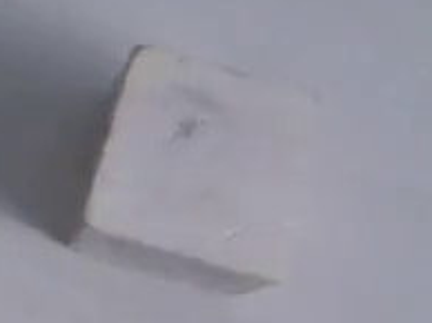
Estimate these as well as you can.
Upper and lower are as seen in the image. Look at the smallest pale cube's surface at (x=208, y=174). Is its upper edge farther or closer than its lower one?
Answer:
Farther
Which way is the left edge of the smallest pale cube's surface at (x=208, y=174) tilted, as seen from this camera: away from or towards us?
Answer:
Towards
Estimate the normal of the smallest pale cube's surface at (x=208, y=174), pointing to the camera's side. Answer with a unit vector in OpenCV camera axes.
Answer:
[0.21, -0.19, -0.96]
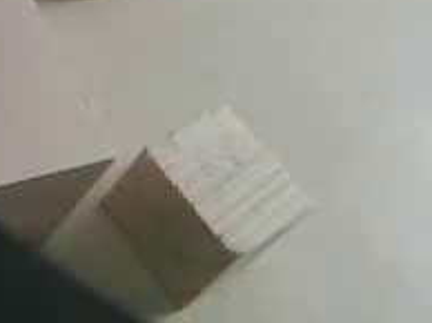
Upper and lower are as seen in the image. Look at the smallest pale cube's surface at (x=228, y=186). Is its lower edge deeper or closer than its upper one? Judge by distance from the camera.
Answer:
Closer
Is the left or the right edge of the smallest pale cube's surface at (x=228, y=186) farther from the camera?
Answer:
Right
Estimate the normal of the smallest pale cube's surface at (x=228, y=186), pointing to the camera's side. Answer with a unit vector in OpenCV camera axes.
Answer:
[0.45, -0.49, -0.75]
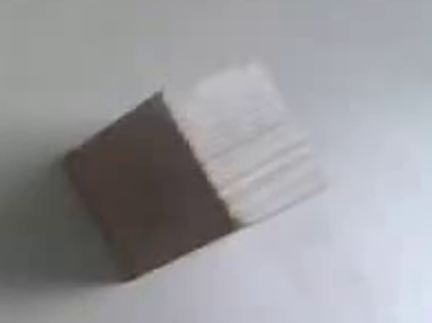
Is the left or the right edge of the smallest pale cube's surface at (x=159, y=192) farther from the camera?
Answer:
Left
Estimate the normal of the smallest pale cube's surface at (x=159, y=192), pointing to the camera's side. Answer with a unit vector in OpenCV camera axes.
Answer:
[-0.55, 0.23, -0.80]
